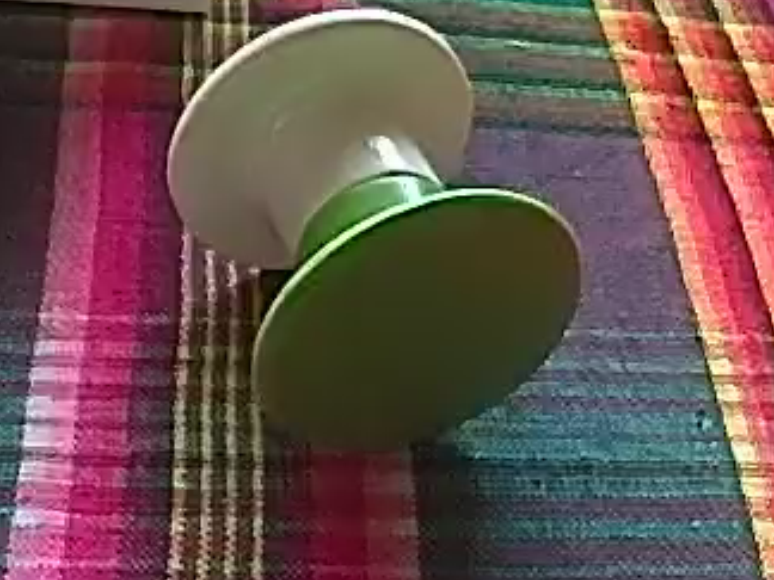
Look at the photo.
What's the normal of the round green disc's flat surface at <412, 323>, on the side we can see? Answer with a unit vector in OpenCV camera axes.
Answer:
(0.32, 0.63, -0.70)
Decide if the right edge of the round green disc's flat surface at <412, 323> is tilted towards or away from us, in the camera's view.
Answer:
Away
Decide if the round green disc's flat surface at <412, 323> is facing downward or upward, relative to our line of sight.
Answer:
Down
